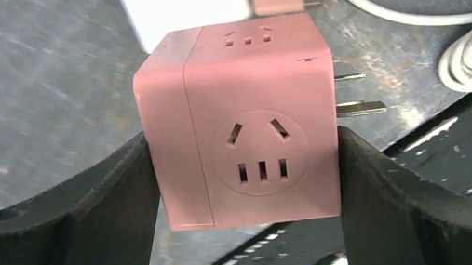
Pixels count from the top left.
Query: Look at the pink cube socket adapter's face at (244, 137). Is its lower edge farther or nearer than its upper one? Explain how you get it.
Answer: Normal (right, down, forward): x=-0.04, y=0.37, z=-0.93
Result: Farther
